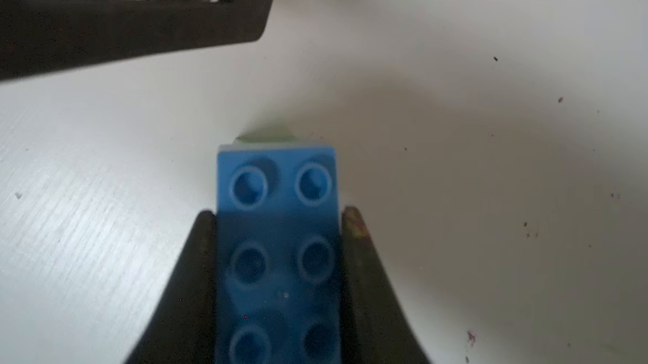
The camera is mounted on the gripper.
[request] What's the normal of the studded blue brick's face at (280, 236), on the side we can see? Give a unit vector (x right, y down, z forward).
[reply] [0.15, 0.15, -0.98]
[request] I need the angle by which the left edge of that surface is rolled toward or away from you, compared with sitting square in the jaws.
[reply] 1° toward
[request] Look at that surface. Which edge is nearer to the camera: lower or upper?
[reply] Upper
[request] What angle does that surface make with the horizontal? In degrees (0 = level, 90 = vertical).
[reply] 5°
